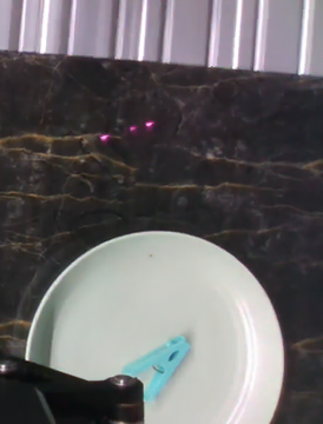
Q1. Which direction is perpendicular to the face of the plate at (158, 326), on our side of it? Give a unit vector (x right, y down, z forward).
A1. (0.42, 0.02, -0.91)

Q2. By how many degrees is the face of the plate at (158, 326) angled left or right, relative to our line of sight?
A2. 24 degrees right

